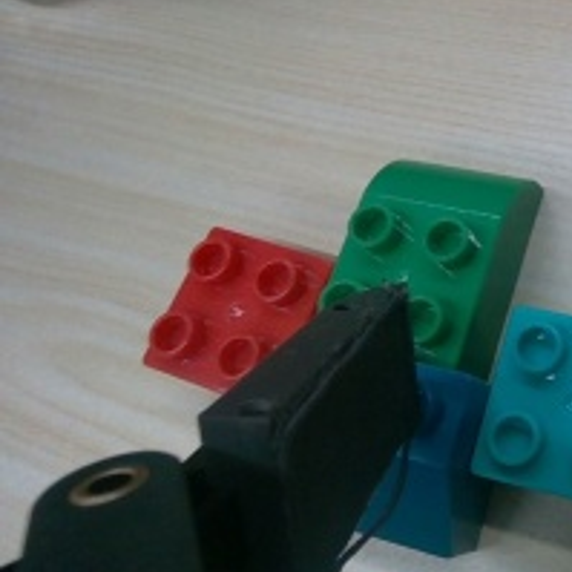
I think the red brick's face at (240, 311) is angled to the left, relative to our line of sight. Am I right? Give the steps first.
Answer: Normal (right, down, forward): (-0.53, -0.29, -0.80)
Result: Yes
